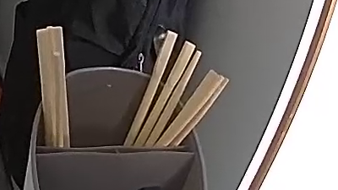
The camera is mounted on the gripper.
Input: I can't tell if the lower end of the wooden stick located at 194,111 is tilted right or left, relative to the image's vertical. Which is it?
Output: Left.
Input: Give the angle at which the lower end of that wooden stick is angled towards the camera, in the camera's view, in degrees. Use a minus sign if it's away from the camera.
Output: -6
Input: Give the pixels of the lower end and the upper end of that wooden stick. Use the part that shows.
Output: 165,148 and 222,74
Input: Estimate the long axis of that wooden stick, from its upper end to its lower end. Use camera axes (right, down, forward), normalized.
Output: (-0.62, 0.78, 0.11)
